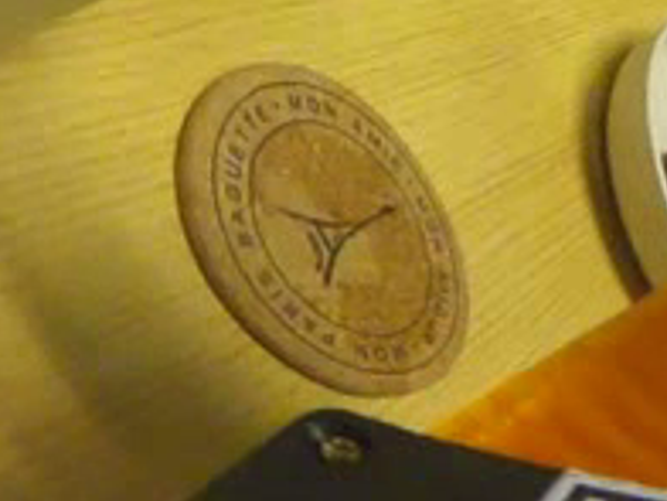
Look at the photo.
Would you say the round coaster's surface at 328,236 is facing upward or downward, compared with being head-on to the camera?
upward
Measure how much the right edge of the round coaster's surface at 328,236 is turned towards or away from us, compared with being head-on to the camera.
45 deg away from us
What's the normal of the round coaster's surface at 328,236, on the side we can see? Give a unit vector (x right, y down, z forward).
[0.67, -0.29, -0.68]
